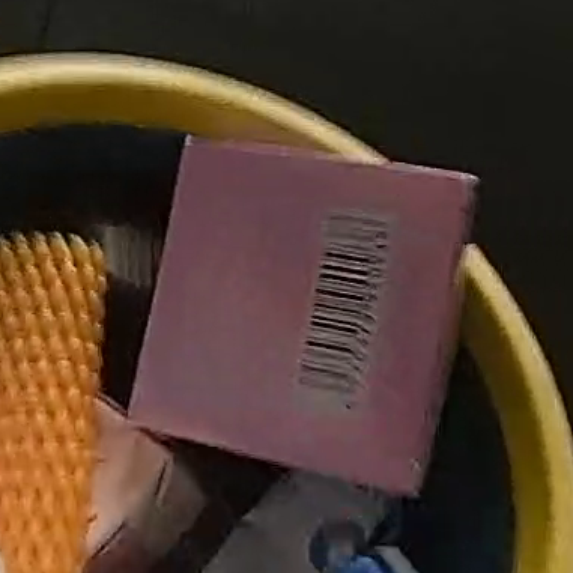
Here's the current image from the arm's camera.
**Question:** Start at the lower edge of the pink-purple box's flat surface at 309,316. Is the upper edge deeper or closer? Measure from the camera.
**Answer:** deeper

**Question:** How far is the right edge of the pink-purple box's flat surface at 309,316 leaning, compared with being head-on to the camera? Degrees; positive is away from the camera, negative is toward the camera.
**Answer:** -8

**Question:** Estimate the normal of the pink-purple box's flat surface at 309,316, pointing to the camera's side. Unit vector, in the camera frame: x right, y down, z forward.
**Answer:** (-0.16, -0.17, -0.97)

